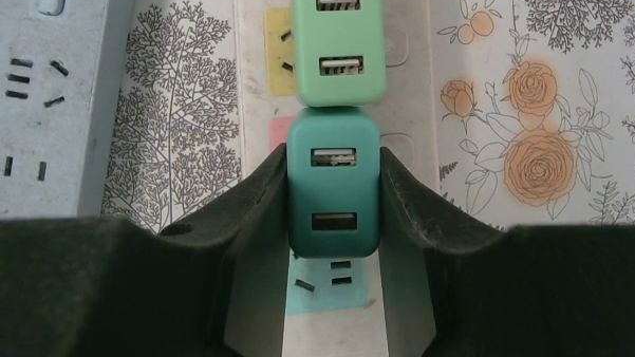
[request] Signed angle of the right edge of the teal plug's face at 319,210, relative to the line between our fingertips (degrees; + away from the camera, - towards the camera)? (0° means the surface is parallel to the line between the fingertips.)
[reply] 3
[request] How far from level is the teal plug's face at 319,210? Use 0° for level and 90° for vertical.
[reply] 4°
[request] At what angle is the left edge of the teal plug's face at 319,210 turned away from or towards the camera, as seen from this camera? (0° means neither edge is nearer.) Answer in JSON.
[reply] {"direction": "none", "degrees": 0}
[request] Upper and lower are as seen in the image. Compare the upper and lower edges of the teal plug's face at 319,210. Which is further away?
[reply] The lower edge
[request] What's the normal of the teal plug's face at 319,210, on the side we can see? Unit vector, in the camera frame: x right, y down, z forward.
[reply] [0.00, 0.28, -0.96]
